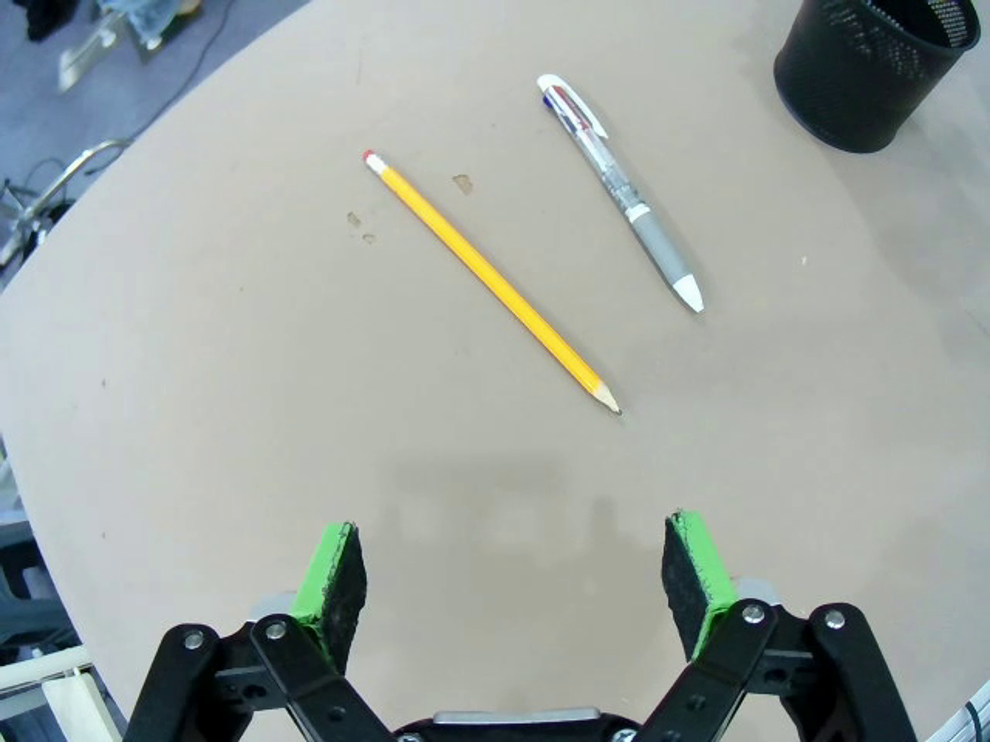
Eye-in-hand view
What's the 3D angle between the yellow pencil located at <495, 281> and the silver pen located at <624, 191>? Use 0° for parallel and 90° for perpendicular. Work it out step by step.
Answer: Ends: upper <365, 152>; lower <621, 413>
Axis, lower to upper (right, down, forward): x=-0.66, y=-0.72, z=0.21
Other ends: upper <544, 73>; lower <696, 313>
Other axis, lower to upper: x=-0.43, y=-0.88, z=0.20
Result: 16°
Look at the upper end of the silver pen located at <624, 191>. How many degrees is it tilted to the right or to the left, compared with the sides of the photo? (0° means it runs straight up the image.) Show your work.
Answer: Ends: upper <544, 73>; lower <696, 313>
Result: to the left by 32°
